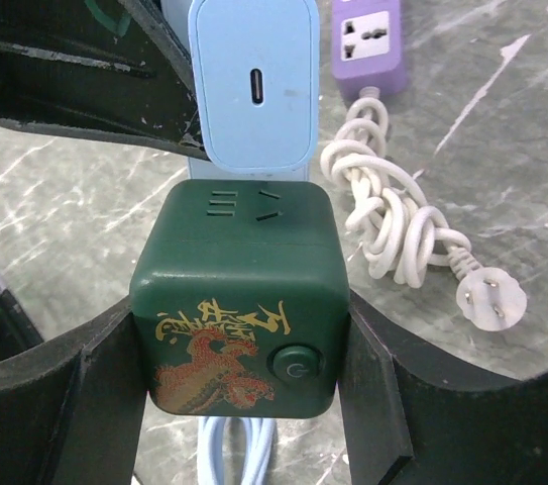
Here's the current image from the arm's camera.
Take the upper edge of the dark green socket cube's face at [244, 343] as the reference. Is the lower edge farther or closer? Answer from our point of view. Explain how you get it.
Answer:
Normal (right, down, forward): x=-0.02, y=0.46, z=-0.89
Result: Farther
